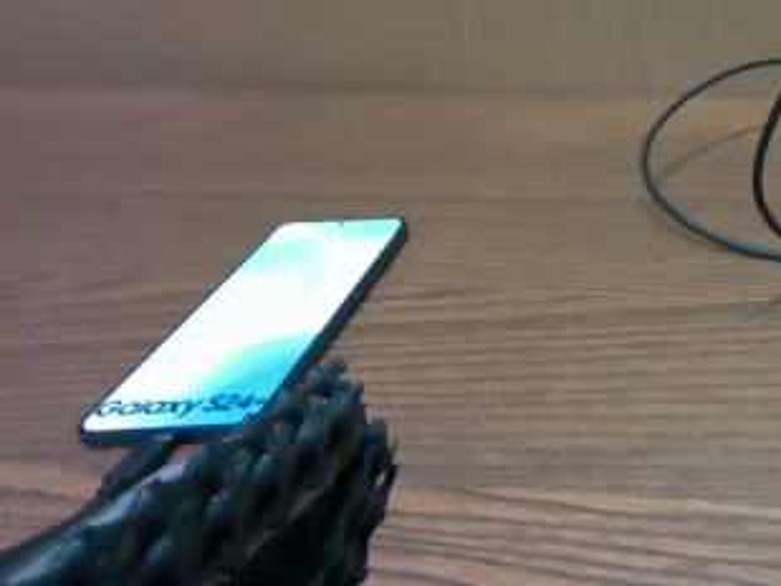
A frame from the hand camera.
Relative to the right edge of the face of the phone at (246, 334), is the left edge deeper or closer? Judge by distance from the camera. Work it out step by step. Normal (right, down, forward): [-0.27, -0.81, -0.53]
Result: Deeper
